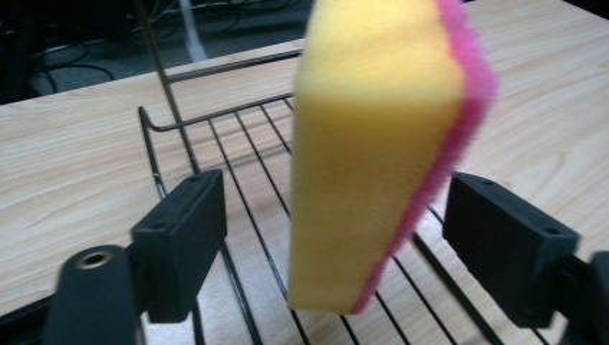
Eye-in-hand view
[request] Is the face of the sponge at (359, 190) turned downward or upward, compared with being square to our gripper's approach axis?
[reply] Downward
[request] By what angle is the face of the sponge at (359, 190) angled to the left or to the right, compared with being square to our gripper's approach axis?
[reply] 12 deg to the left
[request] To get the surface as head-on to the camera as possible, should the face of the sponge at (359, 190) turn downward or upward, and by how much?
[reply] Turn it 52 deg upward
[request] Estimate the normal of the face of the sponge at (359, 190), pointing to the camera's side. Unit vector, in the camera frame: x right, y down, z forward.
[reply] x=-0.17, y=0.75, z=-0.64
